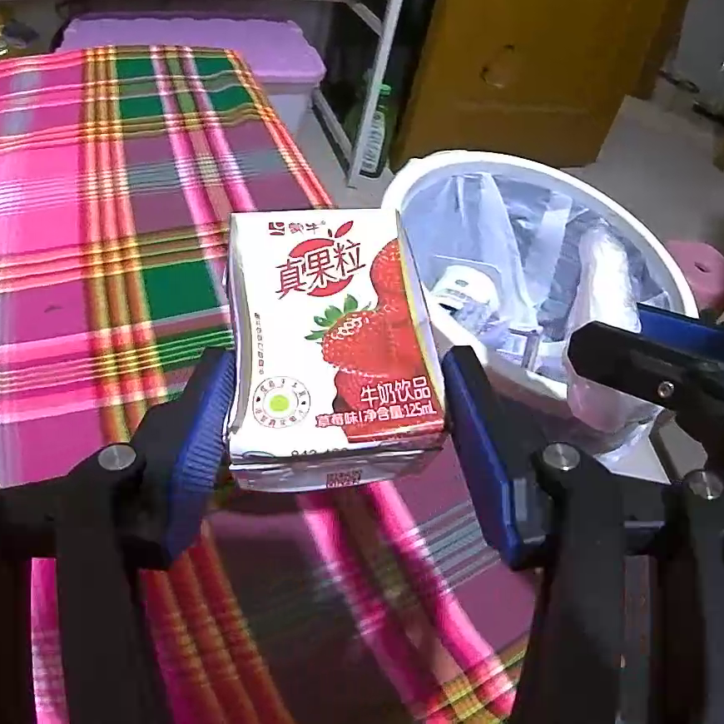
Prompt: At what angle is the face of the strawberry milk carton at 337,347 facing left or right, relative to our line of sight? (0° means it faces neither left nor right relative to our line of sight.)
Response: right by 4 deg

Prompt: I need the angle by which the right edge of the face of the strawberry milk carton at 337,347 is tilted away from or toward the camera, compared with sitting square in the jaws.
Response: away by 3 deg

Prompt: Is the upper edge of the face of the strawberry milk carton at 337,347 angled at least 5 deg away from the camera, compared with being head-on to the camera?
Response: yes

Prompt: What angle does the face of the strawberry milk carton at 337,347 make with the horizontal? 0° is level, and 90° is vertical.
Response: 10 deg

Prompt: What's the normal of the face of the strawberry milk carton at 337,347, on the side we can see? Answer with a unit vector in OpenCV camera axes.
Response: x=0.09, y=-0.46, z=-0.88

